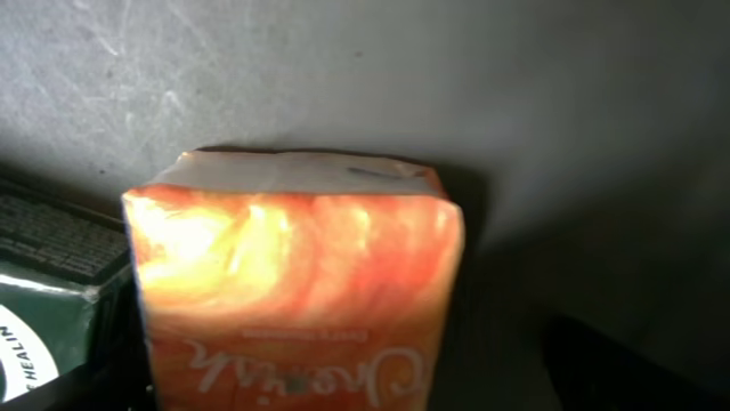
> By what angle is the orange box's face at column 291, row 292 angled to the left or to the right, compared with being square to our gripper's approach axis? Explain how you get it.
Normal (right, down, forward): x=0.04, y=0.27, z=-0.96
Fingers: x=0.01, y=-0.44, z=0.90
Result: To the right by 3 degrees
